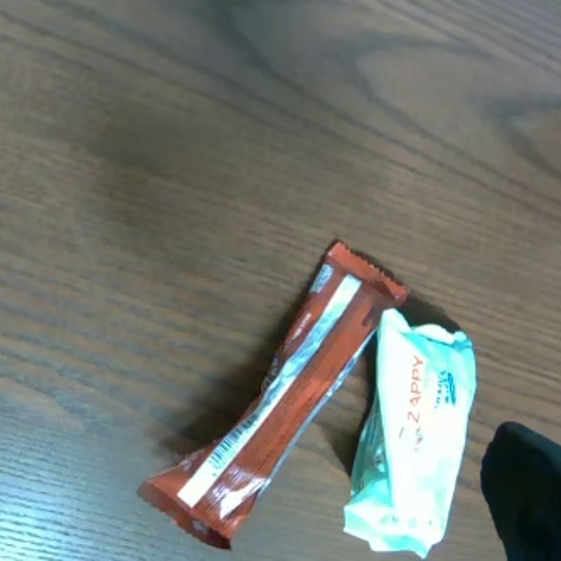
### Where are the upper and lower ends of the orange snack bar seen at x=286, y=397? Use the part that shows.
x=378, y=266 and x=188, y=537

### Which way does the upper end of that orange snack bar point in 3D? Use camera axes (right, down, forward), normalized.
x=0.56, y=-0.72, z=0.42

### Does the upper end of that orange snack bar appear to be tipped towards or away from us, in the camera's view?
Away

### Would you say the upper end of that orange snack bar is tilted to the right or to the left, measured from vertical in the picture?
Right

